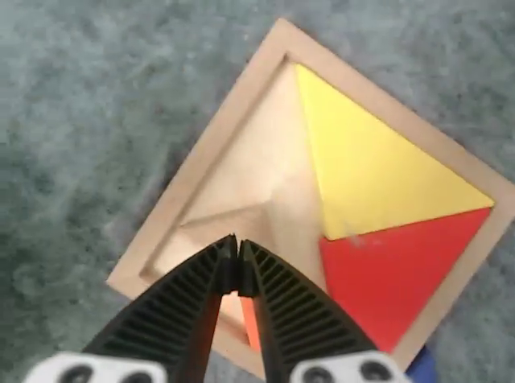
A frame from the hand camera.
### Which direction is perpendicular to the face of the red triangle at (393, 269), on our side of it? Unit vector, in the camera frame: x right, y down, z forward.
[0.04, 0.10, -0.99]

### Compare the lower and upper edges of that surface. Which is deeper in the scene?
The lower edge.

